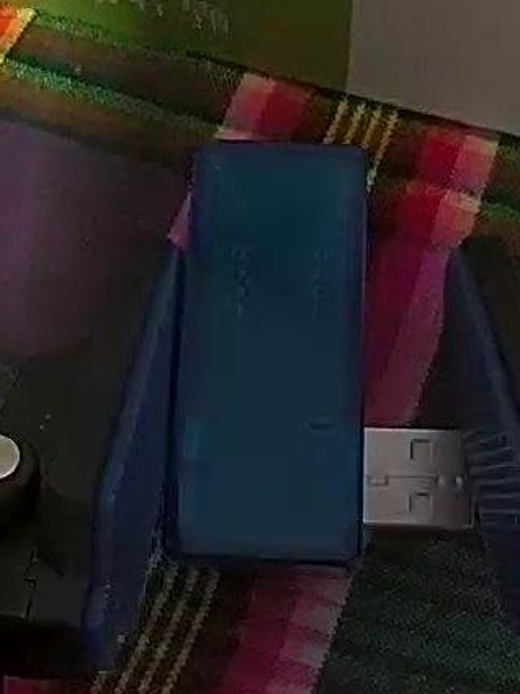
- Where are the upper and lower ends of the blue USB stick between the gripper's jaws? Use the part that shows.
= x=271, y=143 and x=273, y=564
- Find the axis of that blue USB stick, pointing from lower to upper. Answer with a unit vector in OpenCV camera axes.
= [0.00, -0.97, 0.23]
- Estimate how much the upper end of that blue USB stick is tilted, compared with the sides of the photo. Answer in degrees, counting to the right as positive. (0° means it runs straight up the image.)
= 0
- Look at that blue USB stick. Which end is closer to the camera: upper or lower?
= lower
